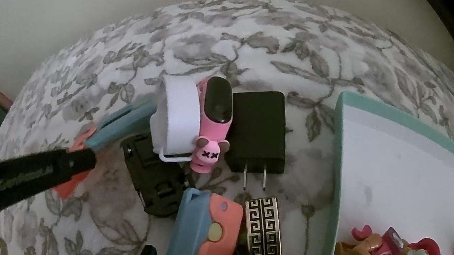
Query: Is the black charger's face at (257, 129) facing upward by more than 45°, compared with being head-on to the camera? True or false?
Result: false
